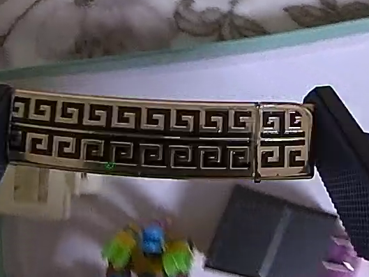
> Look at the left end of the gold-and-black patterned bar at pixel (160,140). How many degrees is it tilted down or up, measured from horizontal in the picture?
3° up
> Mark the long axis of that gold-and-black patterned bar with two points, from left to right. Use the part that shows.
(8,124) and (313,141)
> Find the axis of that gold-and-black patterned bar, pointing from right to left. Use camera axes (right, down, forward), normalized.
[-1.00, -0.05, -0.04]
